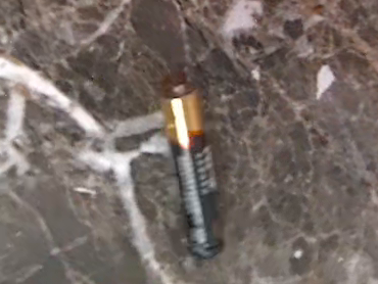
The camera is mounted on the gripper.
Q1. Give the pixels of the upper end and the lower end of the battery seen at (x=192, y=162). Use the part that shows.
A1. (x=175, y=73) and (x=210, y=258)

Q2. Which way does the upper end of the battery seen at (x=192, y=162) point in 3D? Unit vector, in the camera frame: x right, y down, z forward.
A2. (-0.17, -0.89, -0.42)

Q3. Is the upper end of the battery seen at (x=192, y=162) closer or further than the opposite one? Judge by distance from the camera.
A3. Closer.

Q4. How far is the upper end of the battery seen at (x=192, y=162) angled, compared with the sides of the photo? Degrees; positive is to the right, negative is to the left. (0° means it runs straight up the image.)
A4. -11

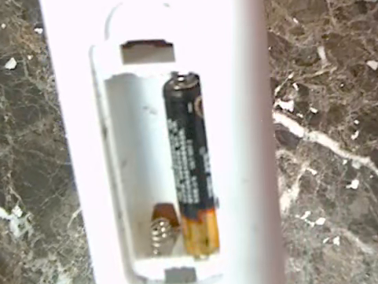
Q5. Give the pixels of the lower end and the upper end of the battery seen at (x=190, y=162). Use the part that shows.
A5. (x=204, y=257) and (x=177, y=72)

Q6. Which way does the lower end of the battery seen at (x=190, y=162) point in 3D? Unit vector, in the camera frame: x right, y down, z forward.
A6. (0.16, 0.90, 0.40)

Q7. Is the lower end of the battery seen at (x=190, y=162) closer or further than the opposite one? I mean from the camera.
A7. Further.

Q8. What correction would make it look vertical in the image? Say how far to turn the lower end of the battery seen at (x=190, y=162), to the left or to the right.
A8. Turn it 8 deg left.

